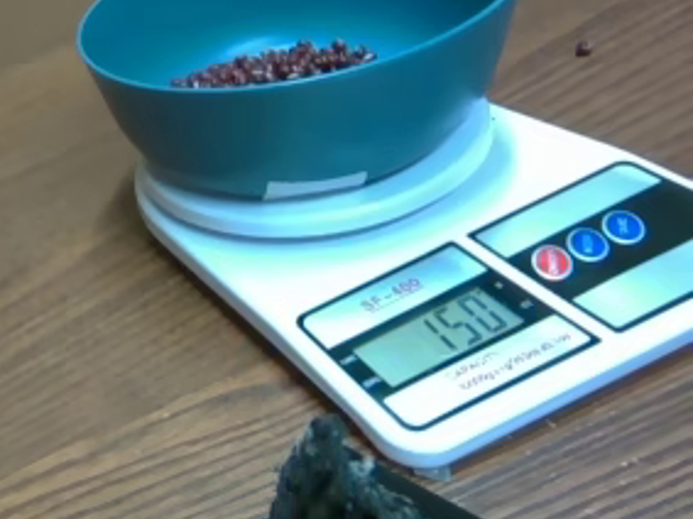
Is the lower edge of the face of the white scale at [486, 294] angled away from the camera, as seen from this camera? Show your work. Normal (right, down, forward): (0.01, -0.70, -0.71)
Result: no
